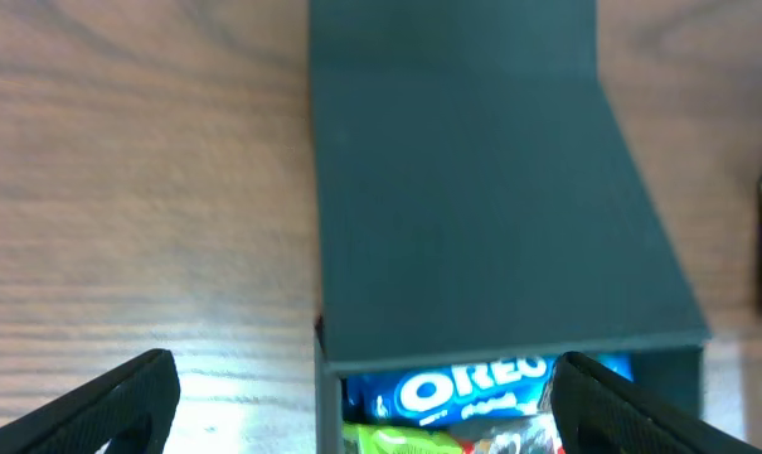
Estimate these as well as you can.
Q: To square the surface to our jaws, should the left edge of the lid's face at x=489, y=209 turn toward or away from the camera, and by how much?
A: Turn it 8 degrees away from the camera.
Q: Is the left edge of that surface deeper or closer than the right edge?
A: Closer.
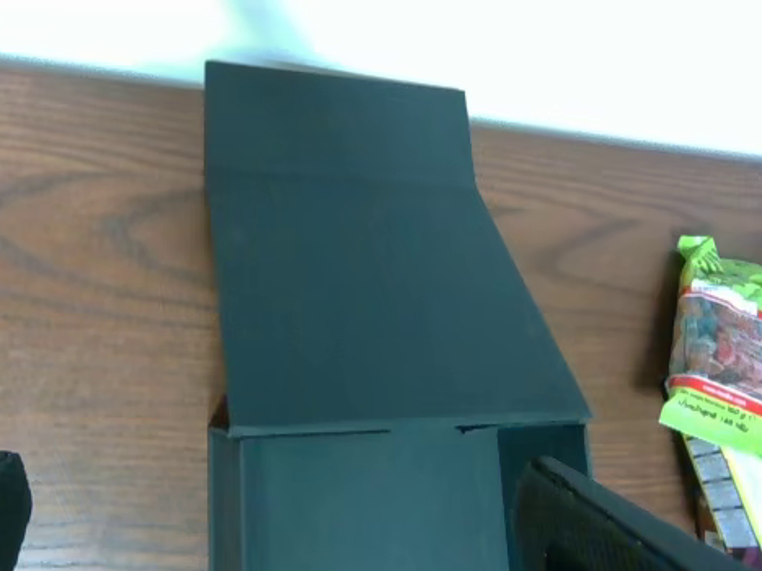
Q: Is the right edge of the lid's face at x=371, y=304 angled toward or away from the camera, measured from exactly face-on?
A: Away from the camera.
